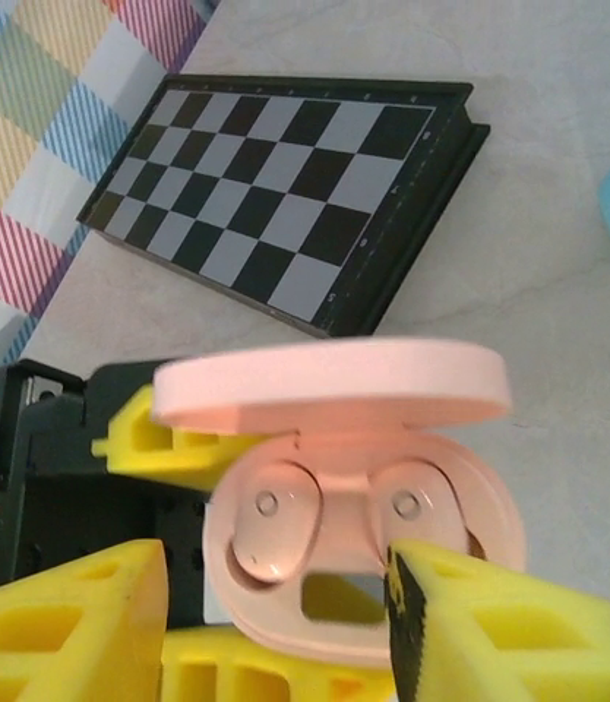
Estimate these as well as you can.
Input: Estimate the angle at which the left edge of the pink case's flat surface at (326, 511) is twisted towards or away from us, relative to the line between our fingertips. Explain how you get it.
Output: Normal (right, down, forward): (-0.32, -0.31, -0.90)
Line between the fingertips: (1.00, -0.01, 0.06)
Result: away by 22°
